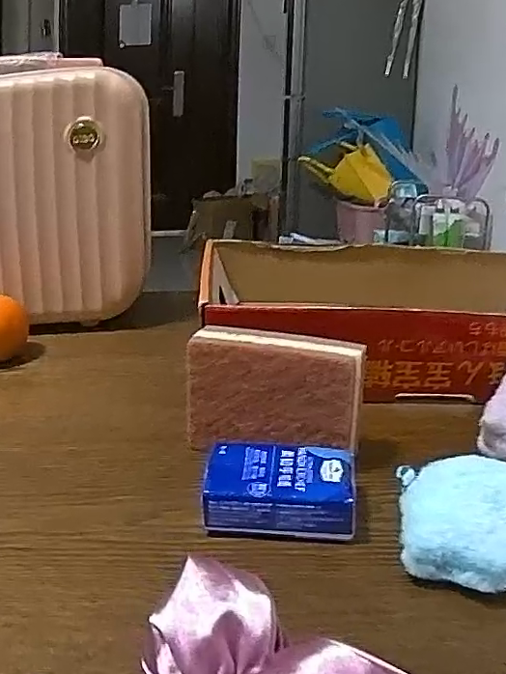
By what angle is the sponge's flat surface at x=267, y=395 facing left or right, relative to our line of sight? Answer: 18° left
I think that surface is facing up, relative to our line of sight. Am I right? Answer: No
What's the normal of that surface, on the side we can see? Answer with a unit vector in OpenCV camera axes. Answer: x=-0.32, y=0.25, z=-0.91
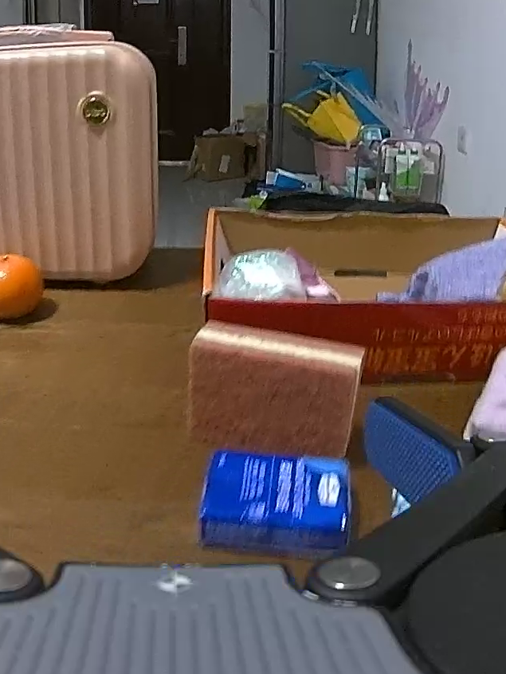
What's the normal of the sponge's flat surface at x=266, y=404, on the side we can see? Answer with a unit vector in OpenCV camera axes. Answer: x=-0.28, y=0.39, z=-0.88
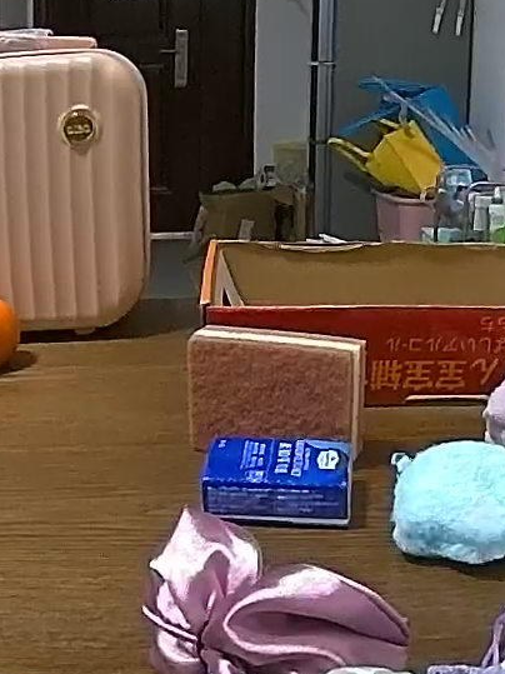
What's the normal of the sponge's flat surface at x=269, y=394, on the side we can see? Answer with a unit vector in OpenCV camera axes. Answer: x=-0.32, y=0.21, z=-0.92
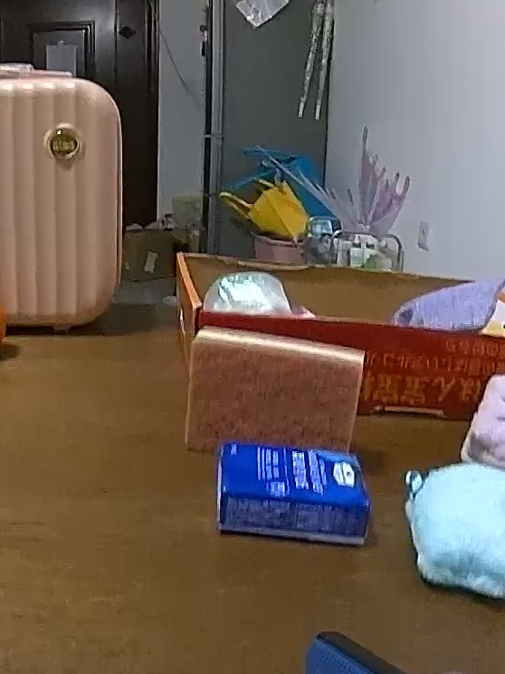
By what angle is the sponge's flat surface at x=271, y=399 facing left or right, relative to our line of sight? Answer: 10° left
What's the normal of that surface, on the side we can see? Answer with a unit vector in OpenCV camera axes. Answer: x=-0.19, y=0.20, z=-0.96
